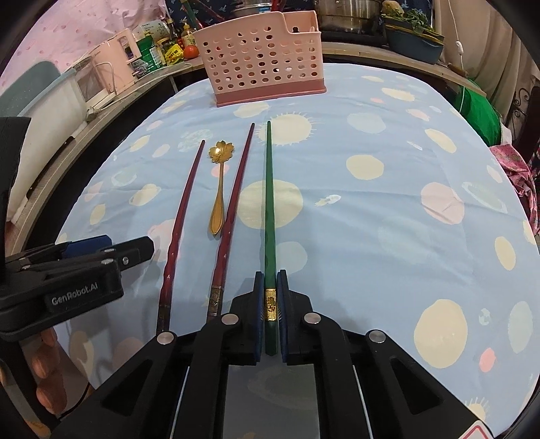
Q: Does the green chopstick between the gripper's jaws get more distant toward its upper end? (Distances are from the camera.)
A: yes
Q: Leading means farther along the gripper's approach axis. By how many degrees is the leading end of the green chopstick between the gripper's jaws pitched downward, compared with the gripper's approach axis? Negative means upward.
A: -39
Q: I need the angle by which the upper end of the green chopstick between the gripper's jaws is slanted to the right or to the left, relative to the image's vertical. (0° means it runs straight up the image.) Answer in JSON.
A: {"direction": "left", "degrees": 1}
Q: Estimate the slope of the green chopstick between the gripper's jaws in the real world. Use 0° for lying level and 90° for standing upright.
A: 3 deg
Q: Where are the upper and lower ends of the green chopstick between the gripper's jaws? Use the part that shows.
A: [268, 121] and [271, 355]
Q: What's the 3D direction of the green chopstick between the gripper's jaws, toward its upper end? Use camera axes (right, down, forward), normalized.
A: [-0.01, -0.78, 0.62]
